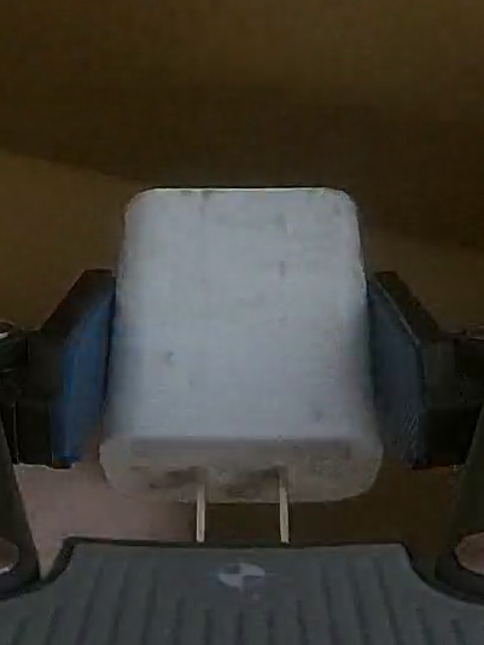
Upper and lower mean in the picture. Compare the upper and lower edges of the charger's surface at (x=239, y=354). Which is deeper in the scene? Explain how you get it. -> Normal (right, down, forward): x=0.07, y=-0.50, z=-0.86
Result: upper
